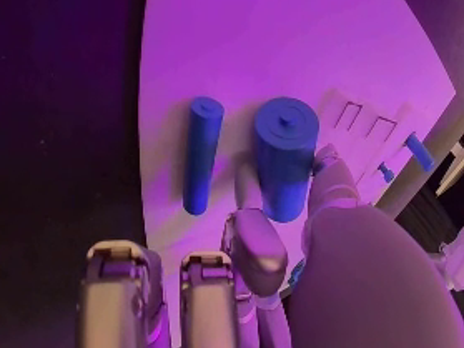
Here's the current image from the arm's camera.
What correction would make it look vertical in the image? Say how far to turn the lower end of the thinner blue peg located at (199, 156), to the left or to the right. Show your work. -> Ends: lower (193, 215); upper (208, 97)
Result: Turn it right by 7°
